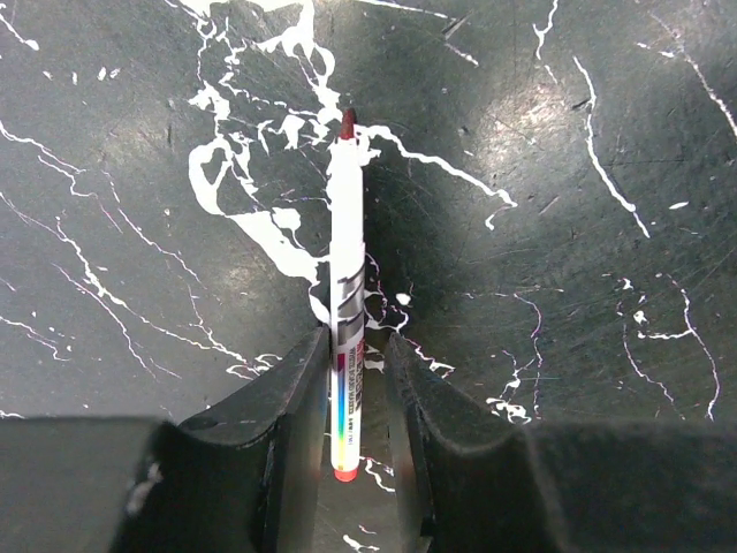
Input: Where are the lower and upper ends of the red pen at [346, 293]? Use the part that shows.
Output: [346, 480] and [347, 109]
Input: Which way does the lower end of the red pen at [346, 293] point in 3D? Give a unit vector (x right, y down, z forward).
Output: [-0.02, 0.94, 0.35]
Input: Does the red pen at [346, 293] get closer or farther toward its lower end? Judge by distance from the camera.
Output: farther
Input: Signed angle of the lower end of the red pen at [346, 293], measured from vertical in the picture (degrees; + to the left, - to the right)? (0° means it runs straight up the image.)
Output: 0
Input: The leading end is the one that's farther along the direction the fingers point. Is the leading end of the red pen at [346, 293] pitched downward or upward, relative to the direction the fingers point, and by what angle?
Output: up by 61 degrees
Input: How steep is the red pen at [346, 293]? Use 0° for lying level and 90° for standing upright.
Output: 9 degrees
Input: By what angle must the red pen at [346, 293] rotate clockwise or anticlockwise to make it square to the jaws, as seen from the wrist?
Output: turn it anticlockwise by 1 degree
